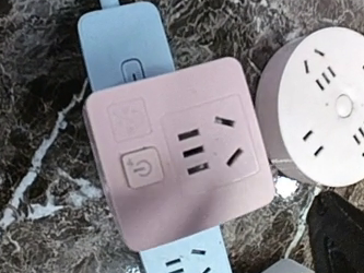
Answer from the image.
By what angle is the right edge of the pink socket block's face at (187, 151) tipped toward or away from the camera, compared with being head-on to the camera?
17° away from the camera
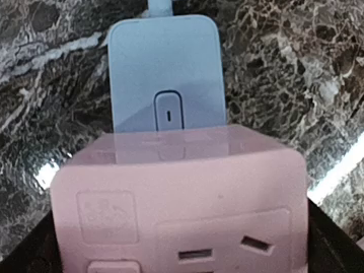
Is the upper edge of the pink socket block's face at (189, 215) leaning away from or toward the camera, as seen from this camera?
toward the camera
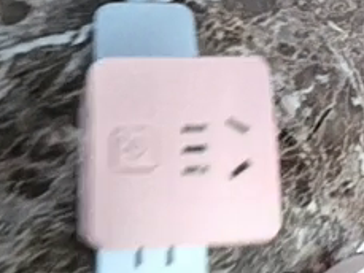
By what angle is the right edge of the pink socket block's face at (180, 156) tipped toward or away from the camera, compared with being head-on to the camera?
13° away from the camera
